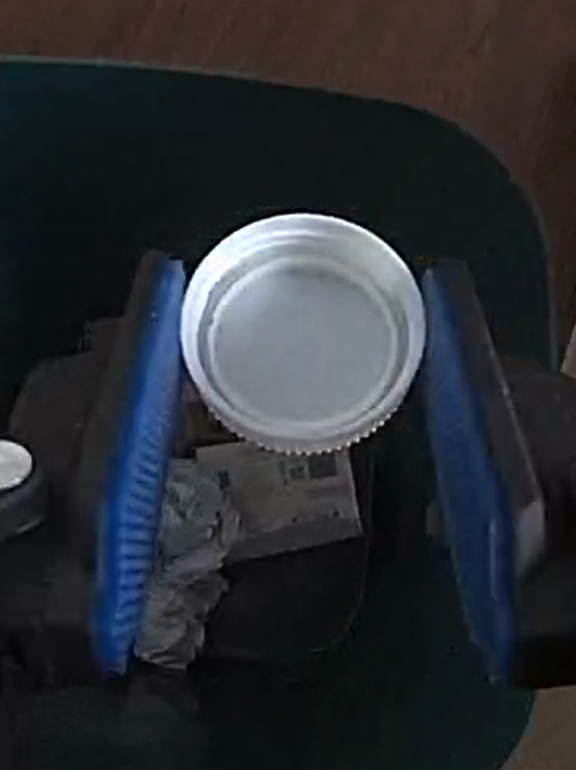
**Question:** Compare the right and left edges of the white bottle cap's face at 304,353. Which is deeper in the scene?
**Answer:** the right edge

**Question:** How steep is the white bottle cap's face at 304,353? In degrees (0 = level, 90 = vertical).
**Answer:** 16 degrees

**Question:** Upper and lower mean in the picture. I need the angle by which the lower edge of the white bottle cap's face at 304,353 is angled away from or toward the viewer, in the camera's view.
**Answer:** toward the viewer by 26 degrees

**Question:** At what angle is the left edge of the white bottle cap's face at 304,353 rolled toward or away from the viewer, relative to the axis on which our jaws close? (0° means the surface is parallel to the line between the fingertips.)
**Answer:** toward the viewer by 7 degrees

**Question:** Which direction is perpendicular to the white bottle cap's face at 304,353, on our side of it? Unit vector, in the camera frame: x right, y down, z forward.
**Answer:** [0.13, -0.40, -0.91]

